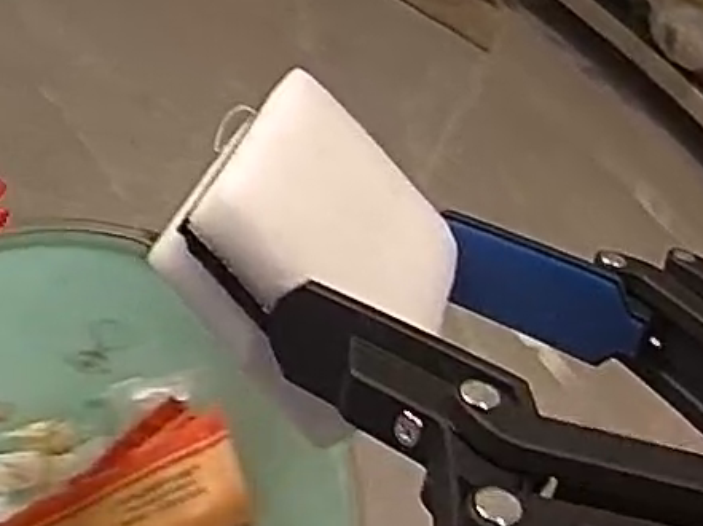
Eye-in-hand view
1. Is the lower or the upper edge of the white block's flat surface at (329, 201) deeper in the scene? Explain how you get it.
Normal (right, down, forward): x=0.63, y=-0.46, z=-0.63
Result: the upper edge
